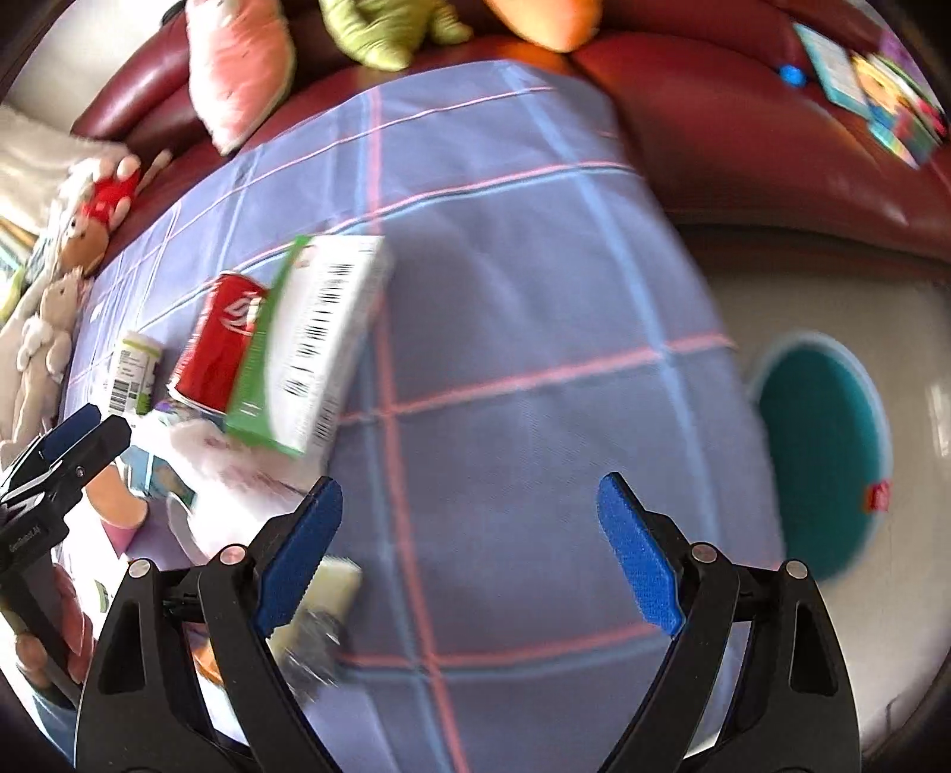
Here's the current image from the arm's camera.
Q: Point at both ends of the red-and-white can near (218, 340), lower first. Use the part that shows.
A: (195, 406) and (246, 276)
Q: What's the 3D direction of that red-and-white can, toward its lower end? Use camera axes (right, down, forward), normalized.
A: [-0.27, 0.94, -0.21]
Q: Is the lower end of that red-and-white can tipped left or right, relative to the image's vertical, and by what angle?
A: 22° left
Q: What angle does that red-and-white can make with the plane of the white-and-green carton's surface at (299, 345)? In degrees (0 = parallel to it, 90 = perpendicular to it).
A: 3°
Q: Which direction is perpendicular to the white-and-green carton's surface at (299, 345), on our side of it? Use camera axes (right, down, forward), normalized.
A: [-0.14, -0.30, -0.94]
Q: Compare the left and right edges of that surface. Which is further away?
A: left
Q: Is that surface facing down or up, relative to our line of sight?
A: up
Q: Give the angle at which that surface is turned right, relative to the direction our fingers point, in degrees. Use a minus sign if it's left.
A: -11
